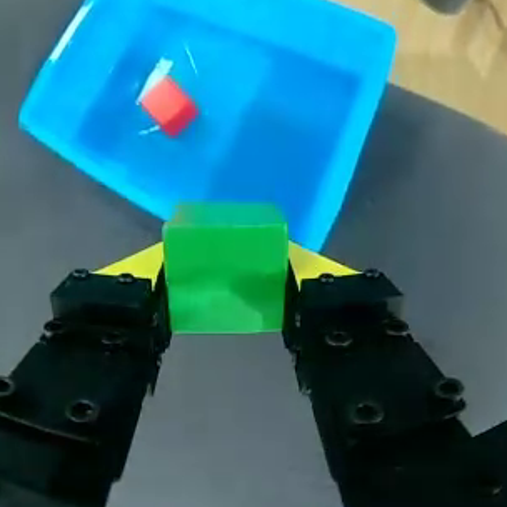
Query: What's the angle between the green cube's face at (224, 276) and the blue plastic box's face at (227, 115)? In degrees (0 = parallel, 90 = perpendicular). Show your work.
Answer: Normal (right, down, forward): x=0.08, y=0.30, z=-0.95
Other normal: x=-0.09, y=0.08, z=-0.99
Result: 16°.
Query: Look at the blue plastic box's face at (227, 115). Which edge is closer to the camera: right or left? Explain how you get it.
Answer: Normal (right, down, forward): x=-0.09, y=0.08, z=-0.99
Result: The right edge.
